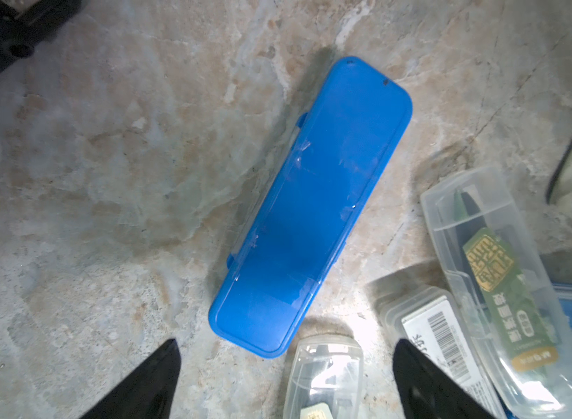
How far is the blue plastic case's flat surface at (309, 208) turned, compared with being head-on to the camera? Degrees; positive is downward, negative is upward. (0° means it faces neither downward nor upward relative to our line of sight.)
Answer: 6
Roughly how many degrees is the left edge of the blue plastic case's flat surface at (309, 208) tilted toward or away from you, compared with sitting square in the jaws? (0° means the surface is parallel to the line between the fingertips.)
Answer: 3° toward
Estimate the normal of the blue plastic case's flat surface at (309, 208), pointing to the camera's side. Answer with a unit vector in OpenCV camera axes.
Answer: (0.04, 0.10, -0.99)
